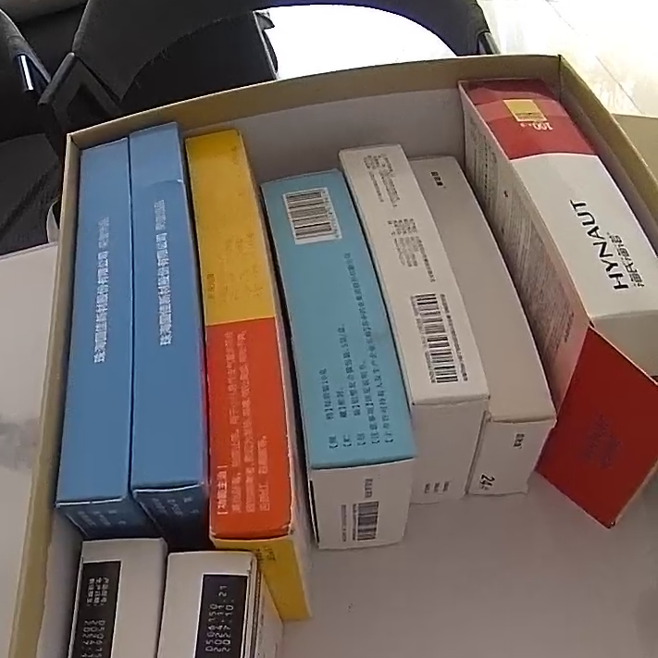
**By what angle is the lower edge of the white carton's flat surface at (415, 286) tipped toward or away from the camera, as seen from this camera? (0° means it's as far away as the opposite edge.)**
40 degrees toward the camera

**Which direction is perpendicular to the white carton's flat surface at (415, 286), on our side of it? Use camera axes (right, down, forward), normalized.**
x=-0.06, y=-0.59, z=-0.80

